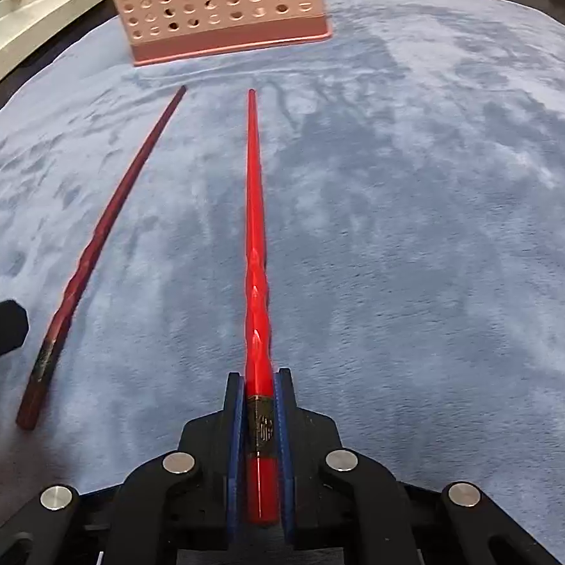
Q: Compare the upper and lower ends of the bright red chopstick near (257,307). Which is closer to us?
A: the lower end
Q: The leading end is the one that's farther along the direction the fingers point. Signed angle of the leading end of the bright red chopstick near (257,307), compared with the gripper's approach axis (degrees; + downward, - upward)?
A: -38
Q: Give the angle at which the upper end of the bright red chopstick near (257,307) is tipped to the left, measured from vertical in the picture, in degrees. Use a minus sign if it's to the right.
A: 2
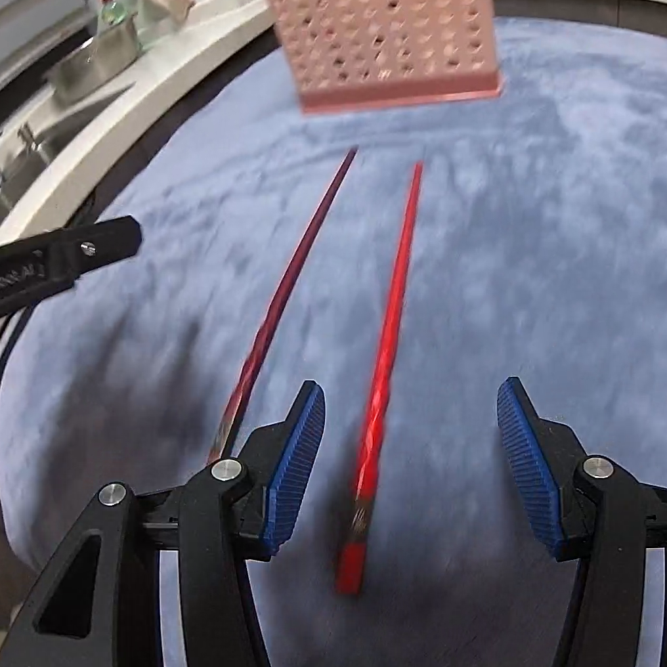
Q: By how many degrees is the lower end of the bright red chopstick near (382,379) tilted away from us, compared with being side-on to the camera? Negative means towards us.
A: -31
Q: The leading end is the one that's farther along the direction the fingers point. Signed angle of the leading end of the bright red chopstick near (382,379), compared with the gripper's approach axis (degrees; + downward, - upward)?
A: -39
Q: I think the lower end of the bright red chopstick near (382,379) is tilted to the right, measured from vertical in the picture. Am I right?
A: no
